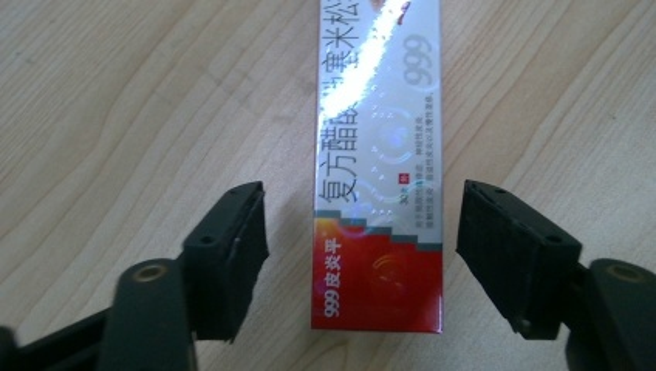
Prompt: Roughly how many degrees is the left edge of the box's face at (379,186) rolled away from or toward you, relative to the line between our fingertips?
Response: 2° away from me

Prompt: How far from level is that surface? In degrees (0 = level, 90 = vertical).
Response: 1°

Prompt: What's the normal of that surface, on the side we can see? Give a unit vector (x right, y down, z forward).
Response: x=-0.04, y=-0.10, z=-0.99

